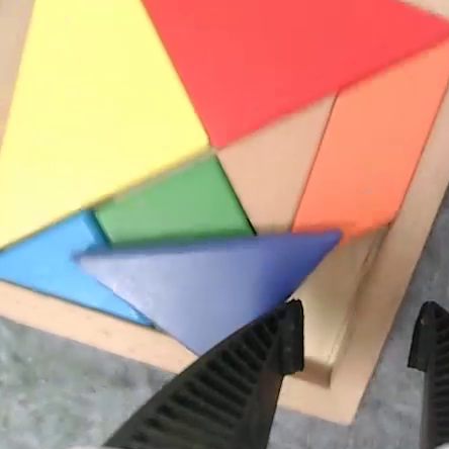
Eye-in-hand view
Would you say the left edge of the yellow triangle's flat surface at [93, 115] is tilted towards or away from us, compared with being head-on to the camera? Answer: away
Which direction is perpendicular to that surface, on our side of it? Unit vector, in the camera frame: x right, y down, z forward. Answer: [-0.23, 0.12, -0.97]
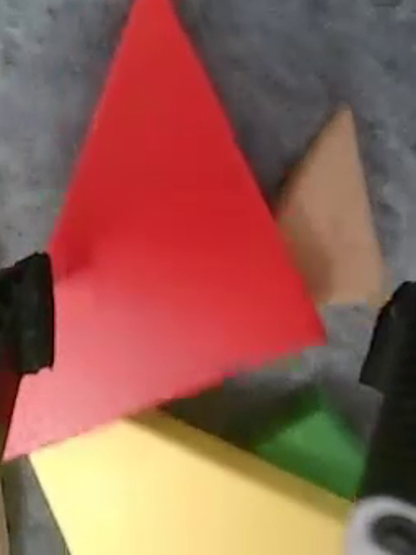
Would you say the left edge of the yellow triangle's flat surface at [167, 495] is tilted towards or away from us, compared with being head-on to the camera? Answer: away
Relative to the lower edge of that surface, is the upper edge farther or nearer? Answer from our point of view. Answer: nearer
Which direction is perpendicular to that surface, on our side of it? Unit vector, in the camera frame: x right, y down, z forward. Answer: [-0.08, 0.32, -0.94]
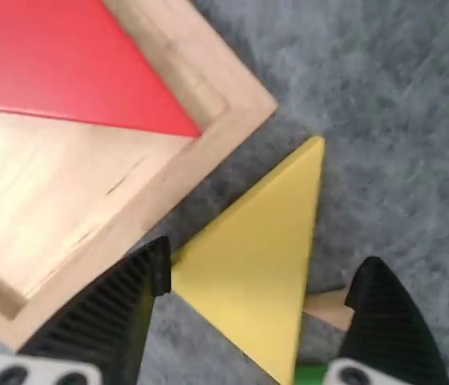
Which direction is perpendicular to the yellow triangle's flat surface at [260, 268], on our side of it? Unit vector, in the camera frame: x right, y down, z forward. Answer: [0.03, 0.31, -0.95]
